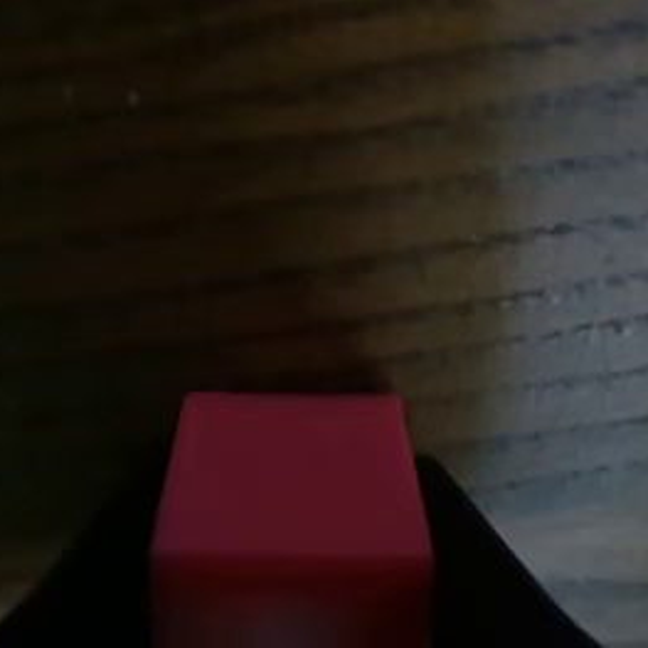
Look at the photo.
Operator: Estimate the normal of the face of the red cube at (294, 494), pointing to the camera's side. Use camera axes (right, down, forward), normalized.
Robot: [0.06, -0.86, -0.51]
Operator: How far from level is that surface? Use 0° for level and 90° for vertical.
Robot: 84°
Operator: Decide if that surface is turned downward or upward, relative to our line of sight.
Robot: up
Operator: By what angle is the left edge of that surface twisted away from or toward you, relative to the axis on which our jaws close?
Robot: toward by 1°
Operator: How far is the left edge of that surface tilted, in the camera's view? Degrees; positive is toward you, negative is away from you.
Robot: 4
